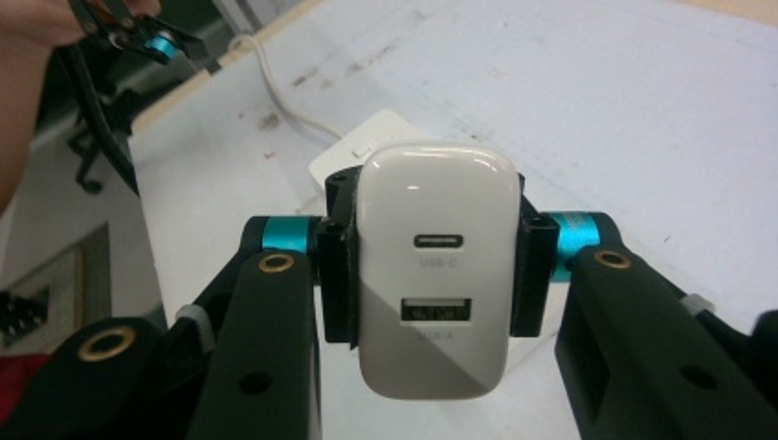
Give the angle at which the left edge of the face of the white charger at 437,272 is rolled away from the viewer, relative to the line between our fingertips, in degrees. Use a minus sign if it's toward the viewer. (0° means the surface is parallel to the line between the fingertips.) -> 3
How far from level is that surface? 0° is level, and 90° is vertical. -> 47 deg.
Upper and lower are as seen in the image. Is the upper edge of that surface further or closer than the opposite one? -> Closer.
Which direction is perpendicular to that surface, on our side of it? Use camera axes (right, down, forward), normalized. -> x=-0.04, y=0.18, z=-0.98
